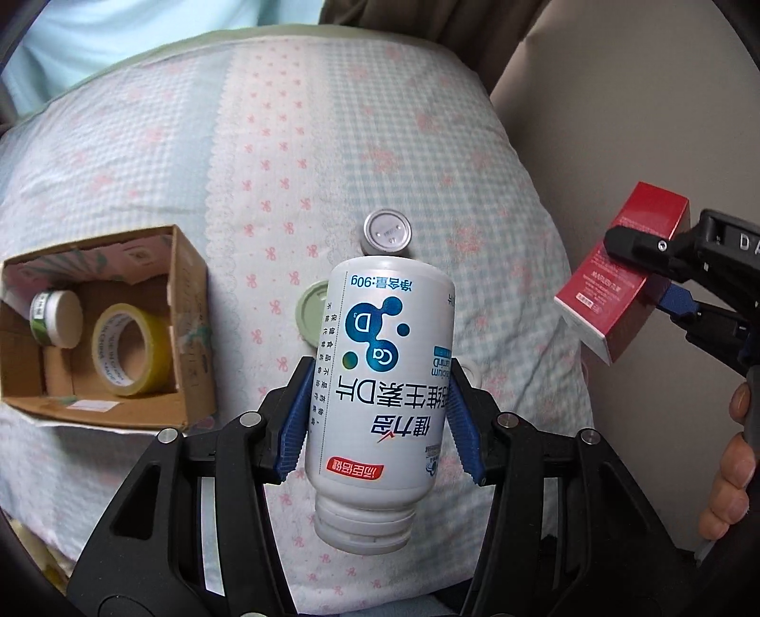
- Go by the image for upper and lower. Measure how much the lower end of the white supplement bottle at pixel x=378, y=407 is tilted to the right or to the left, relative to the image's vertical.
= To the left by 6 deg
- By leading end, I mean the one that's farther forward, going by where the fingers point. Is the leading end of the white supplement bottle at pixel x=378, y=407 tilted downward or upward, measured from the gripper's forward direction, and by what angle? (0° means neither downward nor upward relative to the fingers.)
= Upward by 62 deg
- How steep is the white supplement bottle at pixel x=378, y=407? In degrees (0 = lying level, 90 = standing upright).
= 2 deg
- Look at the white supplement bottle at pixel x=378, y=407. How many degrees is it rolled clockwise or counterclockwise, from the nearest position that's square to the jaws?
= Clockwise by 6 deg
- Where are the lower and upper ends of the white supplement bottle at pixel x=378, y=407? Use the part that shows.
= x=361, y=554 and x=394, y=256
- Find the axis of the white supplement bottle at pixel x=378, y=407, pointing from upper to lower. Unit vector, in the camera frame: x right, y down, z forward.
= x=-0.10, y=0.98, z=-0.15
